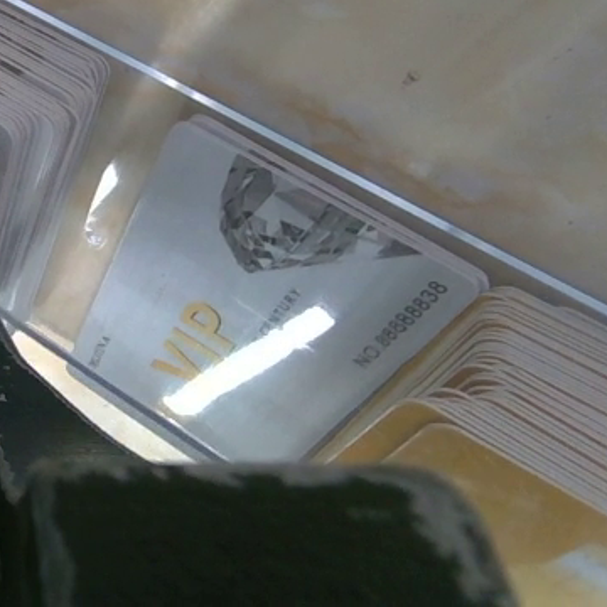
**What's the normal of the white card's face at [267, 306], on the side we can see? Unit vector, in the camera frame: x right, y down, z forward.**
x=-0.29, y=0.60, z=-0.74

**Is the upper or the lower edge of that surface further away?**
lower

